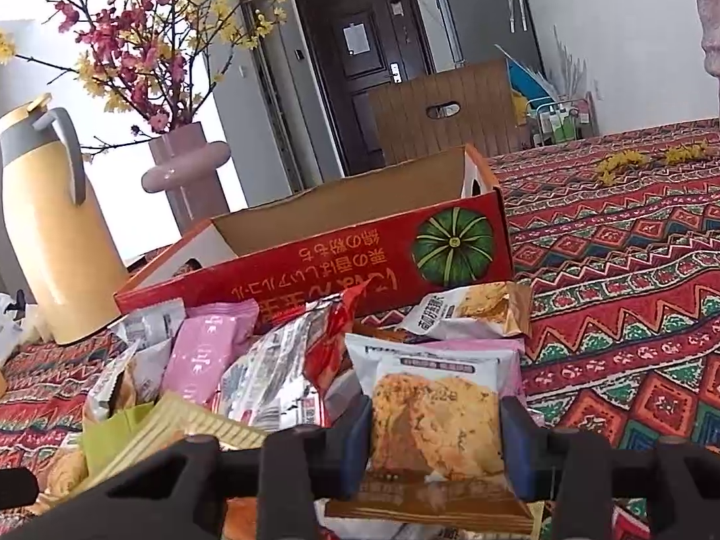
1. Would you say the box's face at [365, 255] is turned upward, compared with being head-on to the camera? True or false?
false
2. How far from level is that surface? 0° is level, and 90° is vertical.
89°
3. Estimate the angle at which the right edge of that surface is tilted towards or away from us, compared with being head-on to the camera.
towards by 4°
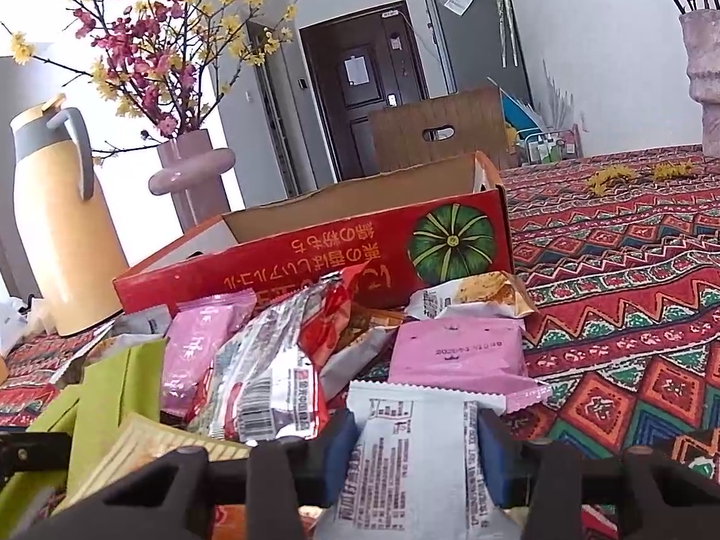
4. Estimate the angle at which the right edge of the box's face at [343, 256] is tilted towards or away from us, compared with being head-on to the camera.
towards by 12°
